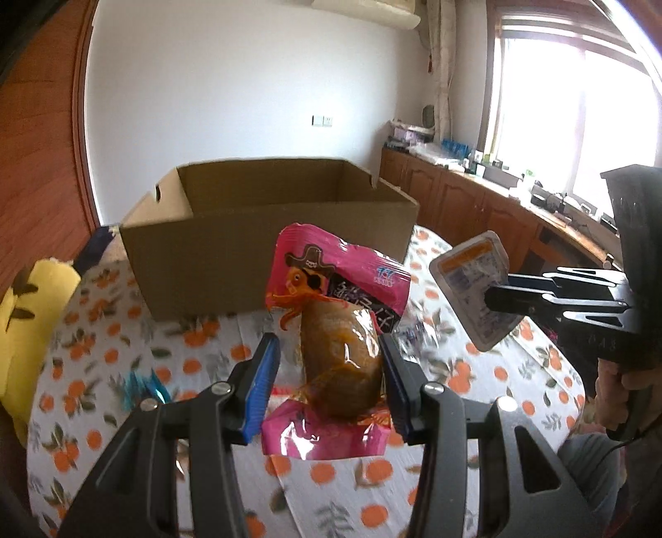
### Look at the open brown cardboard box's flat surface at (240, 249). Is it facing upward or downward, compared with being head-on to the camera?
Down

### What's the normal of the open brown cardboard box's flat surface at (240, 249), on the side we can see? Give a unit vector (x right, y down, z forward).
x=0.32, y=0.61, z=-0.73

